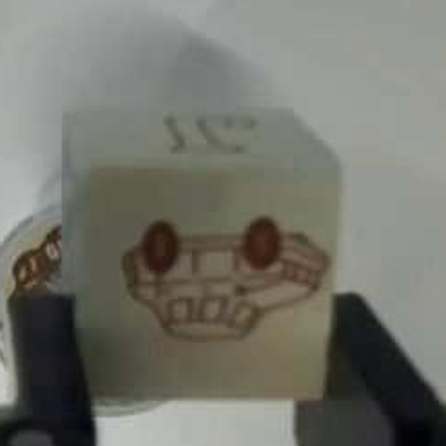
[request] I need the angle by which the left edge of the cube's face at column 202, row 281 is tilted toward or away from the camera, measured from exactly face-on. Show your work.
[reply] Normal (right, down, forward): (0.13, 0.21, -0.97)
Result: toward by 7°
